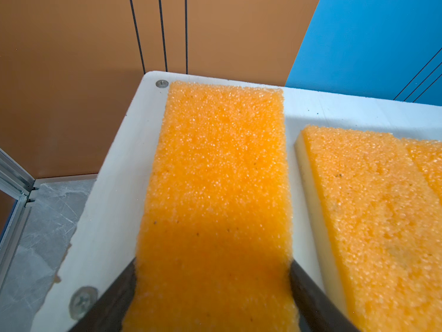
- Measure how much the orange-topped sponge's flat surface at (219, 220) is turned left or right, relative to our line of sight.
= 2° right
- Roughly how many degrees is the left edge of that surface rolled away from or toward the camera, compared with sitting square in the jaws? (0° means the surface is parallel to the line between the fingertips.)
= 0°
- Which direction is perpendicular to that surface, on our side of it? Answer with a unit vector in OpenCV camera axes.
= (0.04, -0.36, -0.93)
